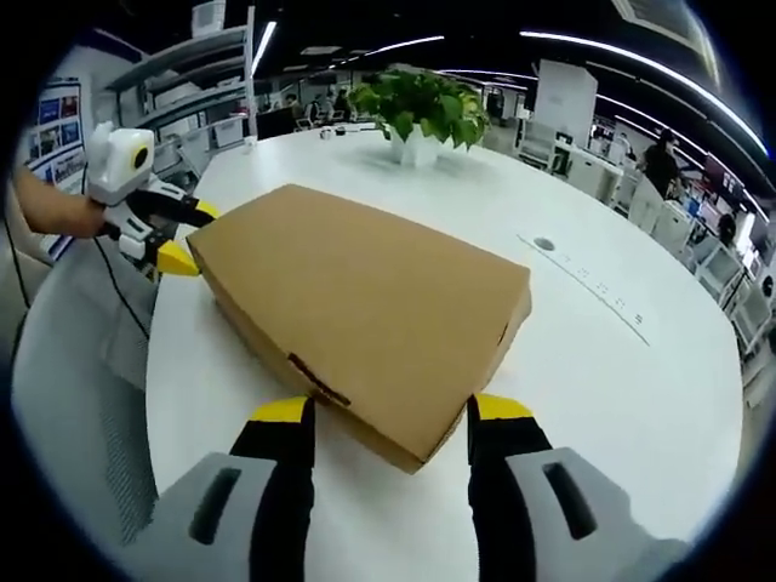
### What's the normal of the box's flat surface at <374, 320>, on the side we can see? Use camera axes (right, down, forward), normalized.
[0.02, -0.72, -0.70]

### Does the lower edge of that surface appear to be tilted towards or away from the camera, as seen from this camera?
Towards the camera

